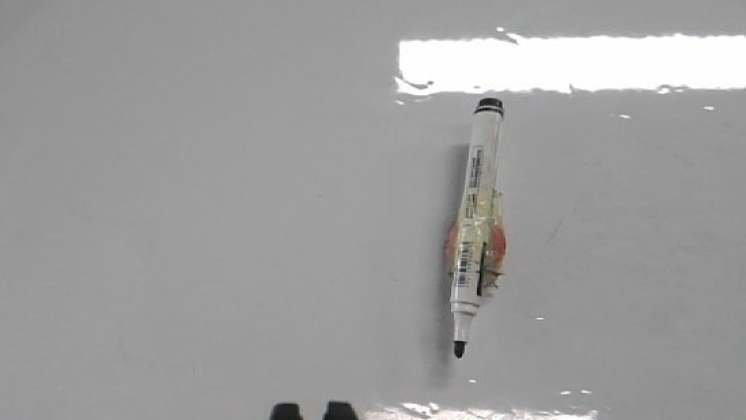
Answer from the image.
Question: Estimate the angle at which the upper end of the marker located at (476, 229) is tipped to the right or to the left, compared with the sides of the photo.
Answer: 6° right

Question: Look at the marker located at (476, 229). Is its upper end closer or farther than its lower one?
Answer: farther

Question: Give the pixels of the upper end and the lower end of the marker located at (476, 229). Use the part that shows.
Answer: (490, 98) and (464, 357)

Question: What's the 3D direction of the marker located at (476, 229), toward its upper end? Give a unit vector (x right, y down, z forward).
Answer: (0.12, -0.95, 0.30)

